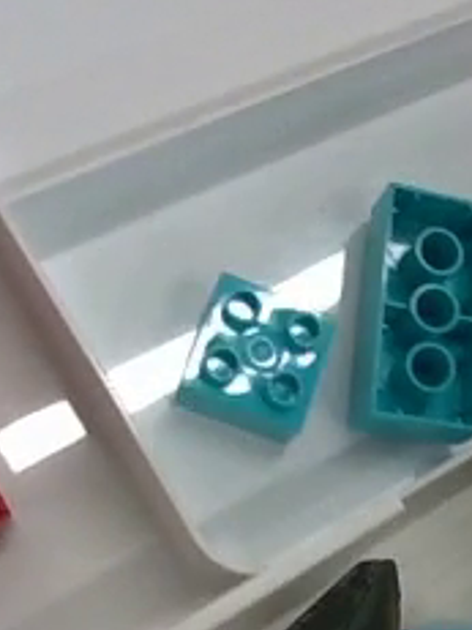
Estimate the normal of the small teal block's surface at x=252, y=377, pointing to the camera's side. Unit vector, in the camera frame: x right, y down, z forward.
x=0.16, y=-0.27, z=-0.95

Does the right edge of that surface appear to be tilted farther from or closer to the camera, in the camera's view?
Farther.

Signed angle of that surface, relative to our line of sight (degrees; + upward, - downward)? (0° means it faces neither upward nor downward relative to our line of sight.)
13

